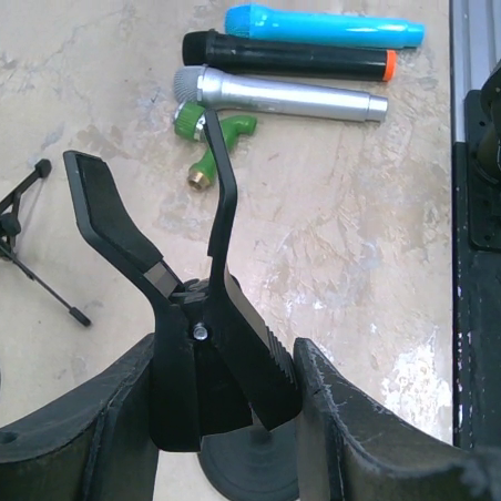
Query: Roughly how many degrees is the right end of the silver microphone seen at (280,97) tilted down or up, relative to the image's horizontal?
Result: 7° down.
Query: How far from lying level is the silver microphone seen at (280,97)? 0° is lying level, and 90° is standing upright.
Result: 5°.
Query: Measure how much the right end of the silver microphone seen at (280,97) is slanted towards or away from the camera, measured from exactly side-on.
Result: 1° towards the camera.
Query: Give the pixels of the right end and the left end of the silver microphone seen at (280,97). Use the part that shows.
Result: (386,111) and (174,84)
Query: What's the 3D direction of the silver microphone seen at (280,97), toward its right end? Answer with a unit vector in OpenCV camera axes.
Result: [0.99, 0.13, -0.03]
